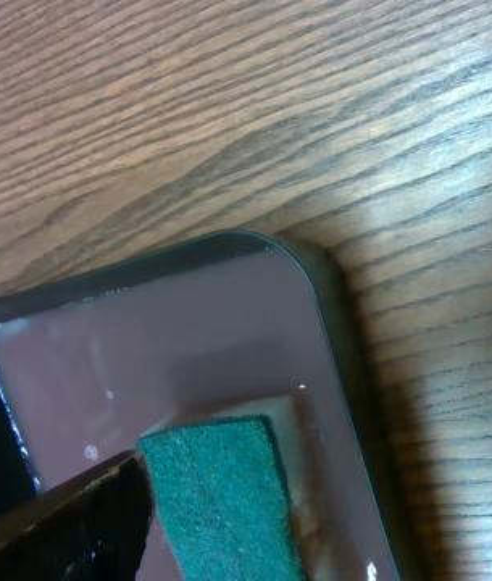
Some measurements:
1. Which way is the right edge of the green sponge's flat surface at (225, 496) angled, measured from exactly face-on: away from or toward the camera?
Toward the camera.
